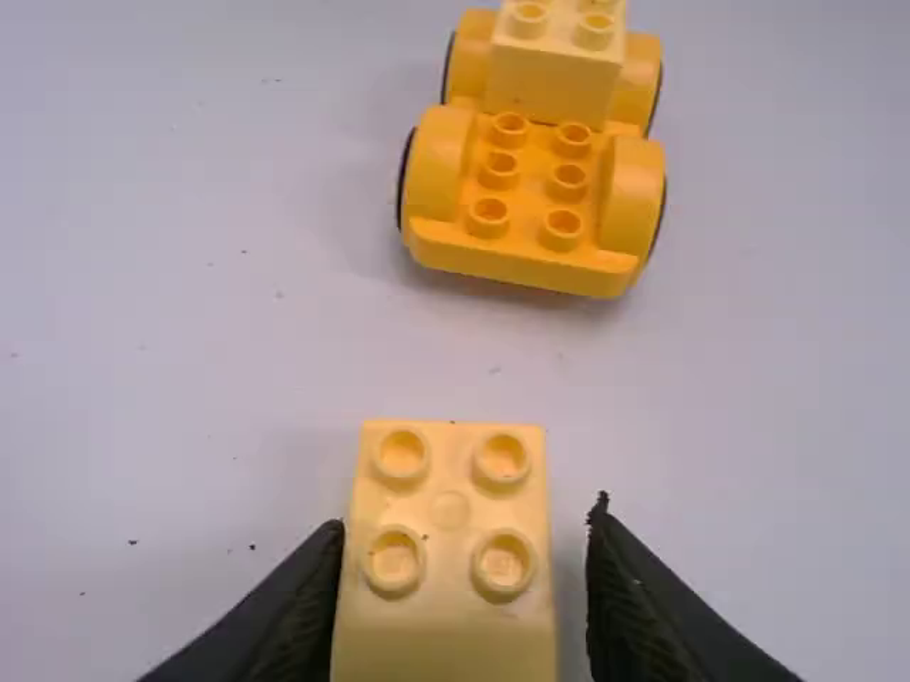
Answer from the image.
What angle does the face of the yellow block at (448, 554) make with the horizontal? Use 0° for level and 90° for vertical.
3°.
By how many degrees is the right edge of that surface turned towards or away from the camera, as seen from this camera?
1° away.
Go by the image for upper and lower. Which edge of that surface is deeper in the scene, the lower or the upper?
Upper.
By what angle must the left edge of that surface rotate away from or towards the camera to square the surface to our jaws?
Turn it 3° away from the camera.
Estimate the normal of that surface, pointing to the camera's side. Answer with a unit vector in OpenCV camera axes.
x=0.04, y=-0.51, z=-0.86
